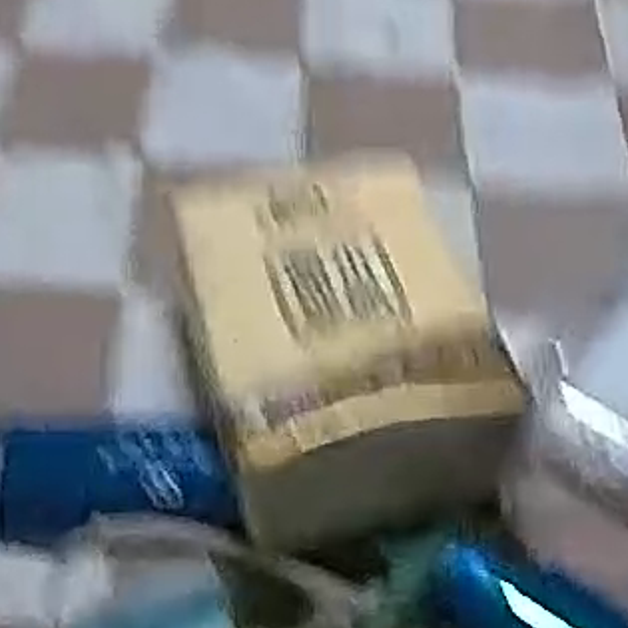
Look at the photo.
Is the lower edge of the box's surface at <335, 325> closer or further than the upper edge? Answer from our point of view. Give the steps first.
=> Normal (right, down, forward): [-0.02, -0.72, -0.69]
Result: Closer.
